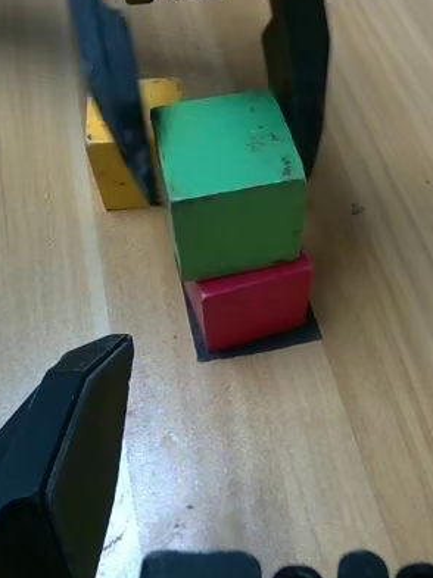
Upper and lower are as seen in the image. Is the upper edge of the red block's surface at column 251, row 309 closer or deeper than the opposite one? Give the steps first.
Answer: Normal (right, down, forward): [0.28, 0.78, -0.56]
Result: Closer
